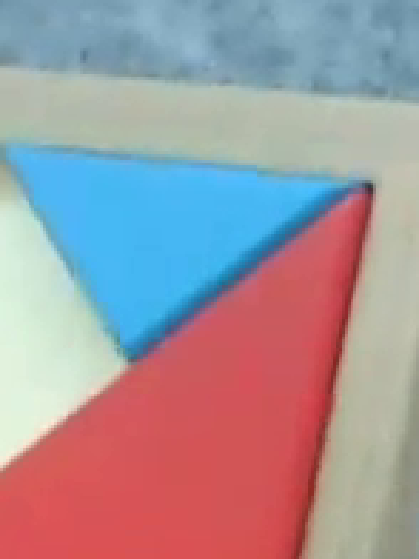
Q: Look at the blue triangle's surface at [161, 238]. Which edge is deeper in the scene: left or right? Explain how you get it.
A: Normal (right, down, forward): x=-0.58, y=-0.31, z=-0.76
Result: Left.
